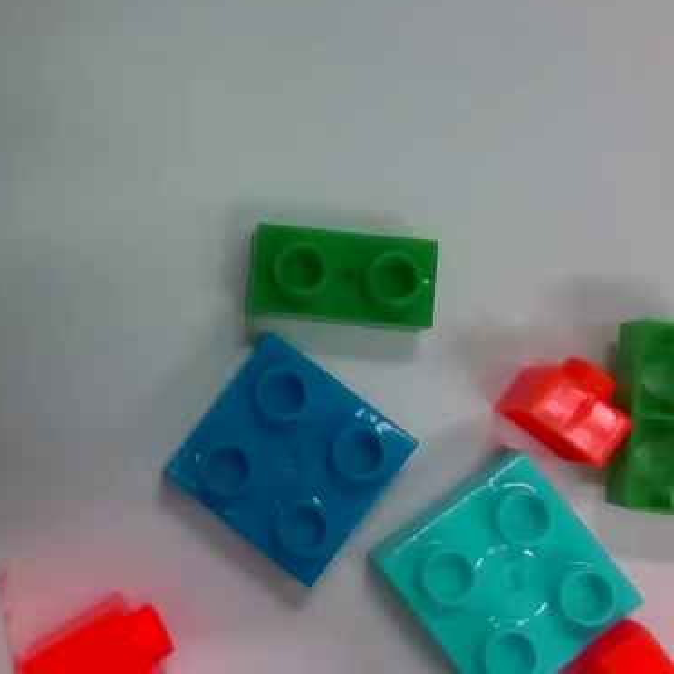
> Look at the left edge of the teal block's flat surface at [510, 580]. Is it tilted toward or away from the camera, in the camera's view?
Toward.
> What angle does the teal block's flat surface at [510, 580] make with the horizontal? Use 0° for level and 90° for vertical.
2°.
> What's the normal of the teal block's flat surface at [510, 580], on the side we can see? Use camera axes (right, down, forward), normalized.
[0.14, -0.02, -0.99]
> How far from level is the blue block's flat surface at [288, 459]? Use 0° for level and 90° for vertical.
2°.
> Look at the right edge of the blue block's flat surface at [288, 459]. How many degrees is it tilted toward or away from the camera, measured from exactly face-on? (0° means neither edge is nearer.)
Away by 5°.
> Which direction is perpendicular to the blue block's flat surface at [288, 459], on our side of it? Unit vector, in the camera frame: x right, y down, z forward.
[0.14, -0.02, -0.99]
